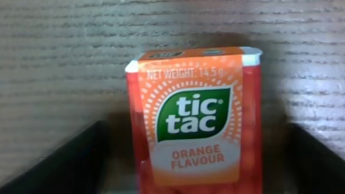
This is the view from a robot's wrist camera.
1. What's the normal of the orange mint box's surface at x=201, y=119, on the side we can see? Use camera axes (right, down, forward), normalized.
x=-0.07, y=0.30, z=-0.95
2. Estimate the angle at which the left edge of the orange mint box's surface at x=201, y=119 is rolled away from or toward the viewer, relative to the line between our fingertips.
Toward by 3°.
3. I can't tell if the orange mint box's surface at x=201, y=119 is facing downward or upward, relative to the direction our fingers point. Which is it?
Up.
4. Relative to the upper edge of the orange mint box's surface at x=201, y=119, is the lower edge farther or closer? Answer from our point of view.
Farther.
